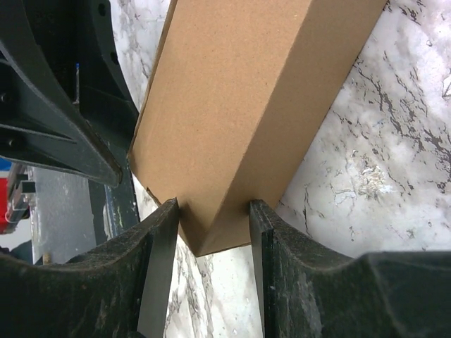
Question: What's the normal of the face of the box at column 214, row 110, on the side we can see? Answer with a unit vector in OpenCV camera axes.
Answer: [-0.70, -0.01, -0.71]

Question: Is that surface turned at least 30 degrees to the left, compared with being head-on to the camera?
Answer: Yes.

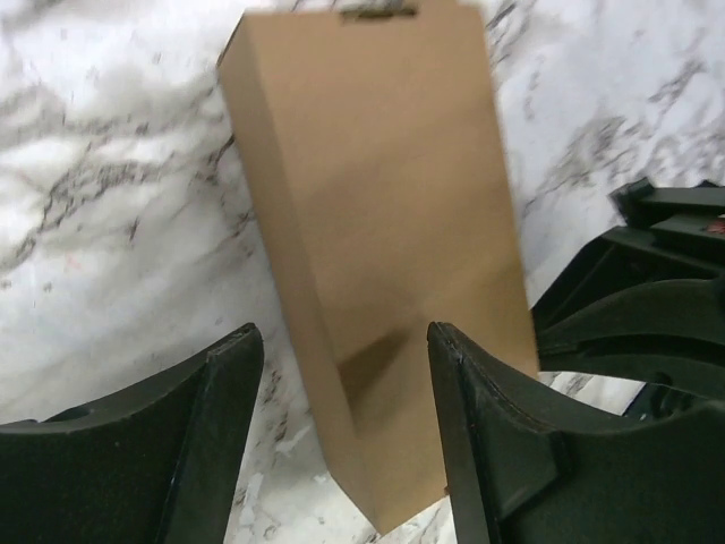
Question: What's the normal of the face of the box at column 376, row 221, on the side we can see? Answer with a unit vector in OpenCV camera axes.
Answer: [0.47, 0.07, -0.88]

